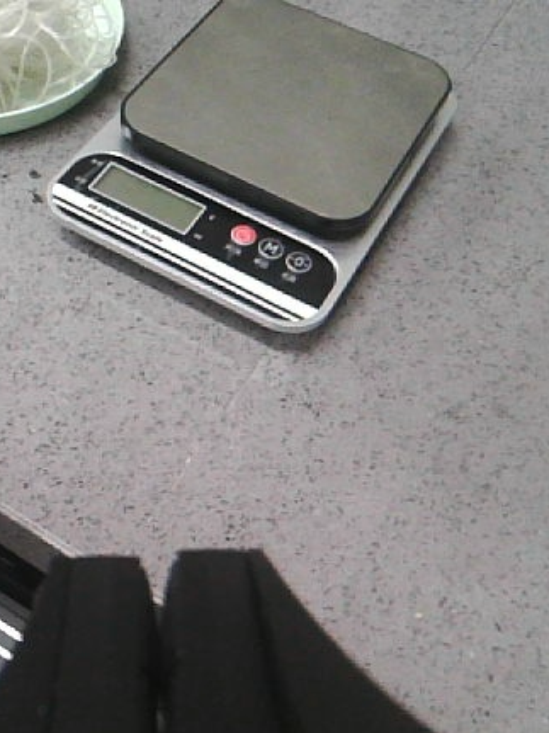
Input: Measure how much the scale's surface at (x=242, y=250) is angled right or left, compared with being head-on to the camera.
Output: Right by 8 degrees.
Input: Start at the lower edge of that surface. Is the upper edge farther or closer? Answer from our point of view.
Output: Farther.
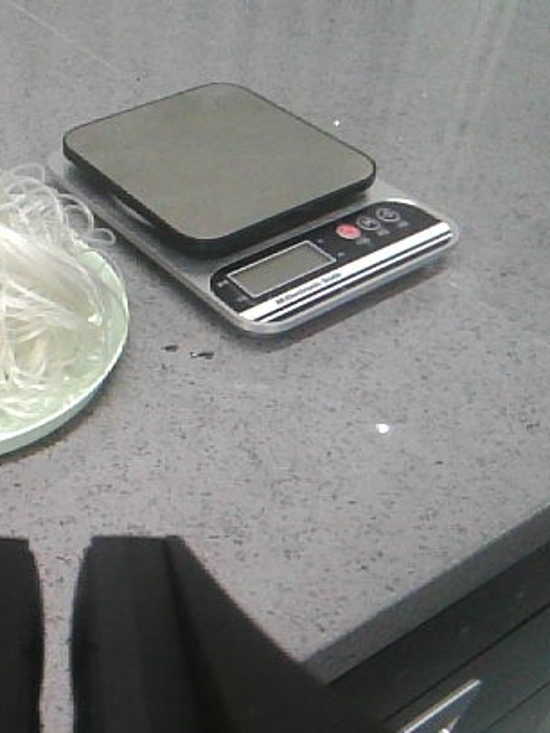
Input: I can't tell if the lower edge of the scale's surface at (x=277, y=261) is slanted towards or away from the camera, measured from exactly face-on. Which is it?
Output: Towards.
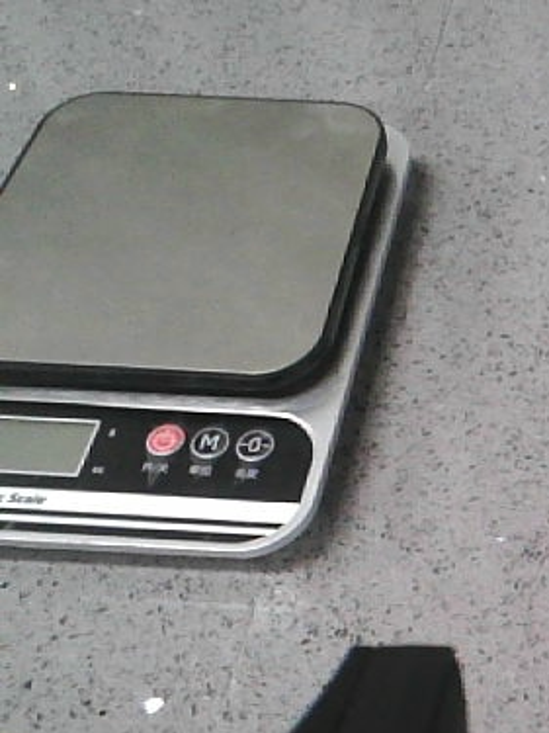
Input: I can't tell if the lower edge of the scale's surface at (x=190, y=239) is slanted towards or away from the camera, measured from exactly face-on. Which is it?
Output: Towards.
